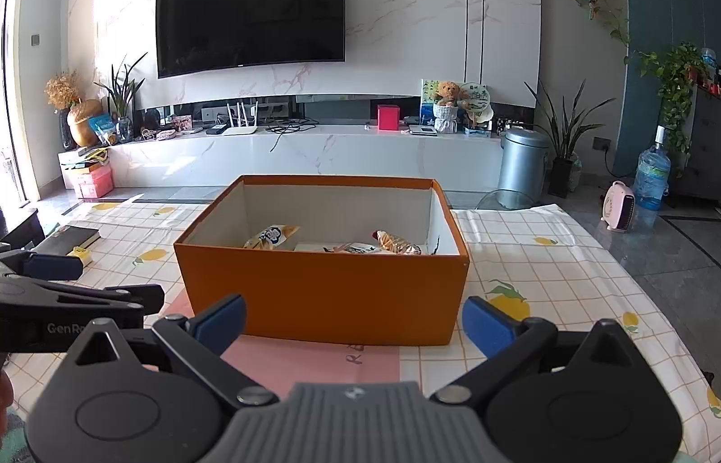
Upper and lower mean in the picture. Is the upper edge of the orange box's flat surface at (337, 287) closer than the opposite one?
yes
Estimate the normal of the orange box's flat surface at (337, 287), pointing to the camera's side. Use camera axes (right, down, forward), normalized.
[-0.04, 0.47, -0.88]
